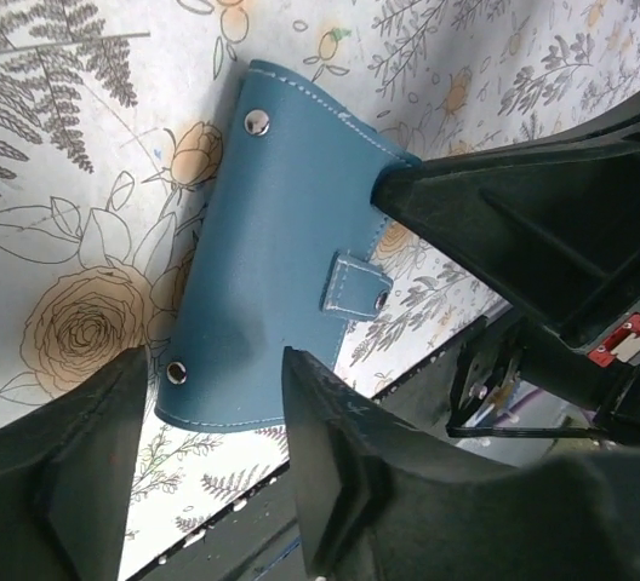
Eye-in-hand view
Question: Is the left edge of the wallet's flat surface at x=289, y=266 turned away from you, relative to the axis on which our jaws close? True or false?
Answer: False

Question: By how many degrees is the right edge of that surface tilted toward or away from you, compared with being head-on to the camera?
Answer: 50 degrees away from me

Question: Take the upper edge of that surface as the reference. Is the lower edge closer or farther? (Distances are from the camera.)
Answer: Farther

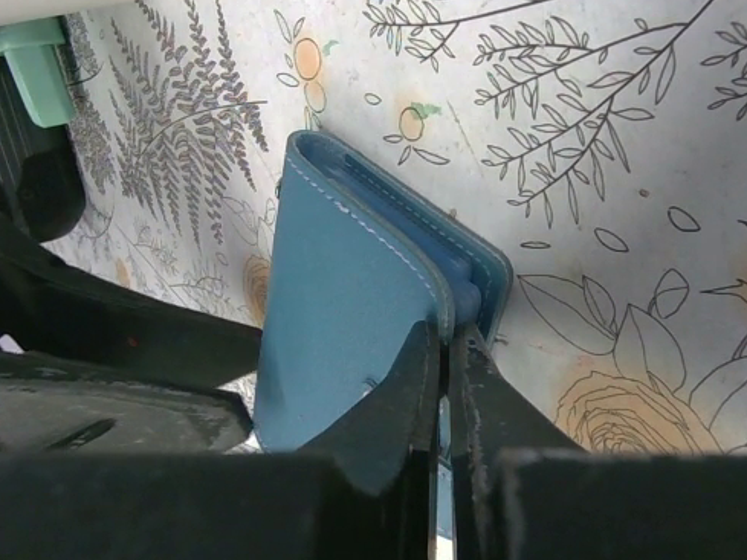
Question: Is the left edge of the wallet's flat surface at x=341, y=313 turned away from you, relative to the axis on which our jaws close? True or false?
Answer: True

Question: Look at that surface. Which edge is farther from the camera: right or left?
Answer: The left edge

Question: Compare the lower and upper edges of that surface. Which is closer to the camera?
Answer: The upper edge

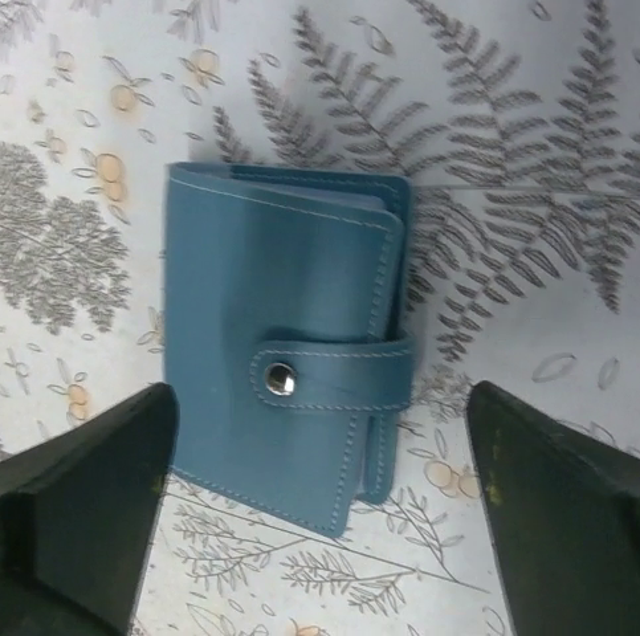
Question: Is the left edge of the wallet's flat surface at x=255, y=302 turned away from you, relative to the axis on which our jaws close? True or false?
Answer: True

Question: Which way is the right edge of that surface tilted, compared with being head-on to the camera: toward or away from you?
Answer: Toward me

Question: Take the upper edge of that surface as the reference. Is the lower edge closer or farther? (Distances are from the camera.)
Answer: Farther

